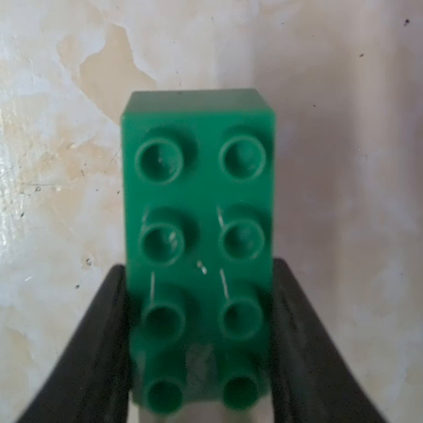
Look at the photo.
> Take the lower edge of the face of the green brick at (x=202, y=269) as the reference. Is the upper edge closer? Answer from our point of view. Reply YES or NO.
YES
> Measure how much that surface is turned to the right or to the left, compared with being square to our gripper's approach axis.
3° right
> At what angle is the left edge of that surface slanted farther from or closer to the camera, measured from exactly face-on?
3° closer
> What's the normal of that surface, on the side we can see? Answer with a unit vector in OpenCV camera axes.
[0.07, 0.41, -0.91]
